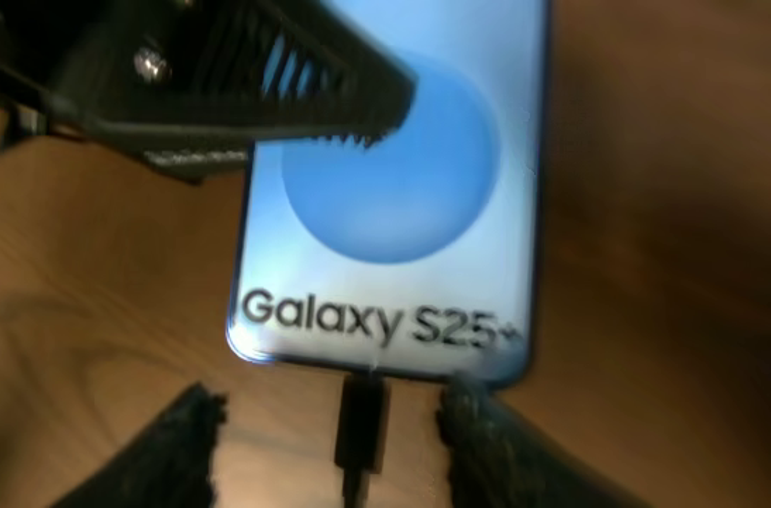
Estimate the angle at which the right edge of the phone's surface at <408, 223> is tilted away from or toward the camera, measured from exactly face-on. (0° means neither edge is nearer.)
2 degrees toward the camera.
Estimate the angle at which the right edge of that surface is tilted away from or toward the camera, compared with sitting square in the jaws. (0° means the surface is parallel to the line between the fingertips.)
13 degrees toward the camera.
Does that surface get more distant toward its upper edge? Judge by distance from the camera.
Yes.
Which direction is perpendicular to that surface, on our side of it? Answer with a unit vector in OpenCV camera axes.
x=-0.08, y=-0.14, z=-0.99
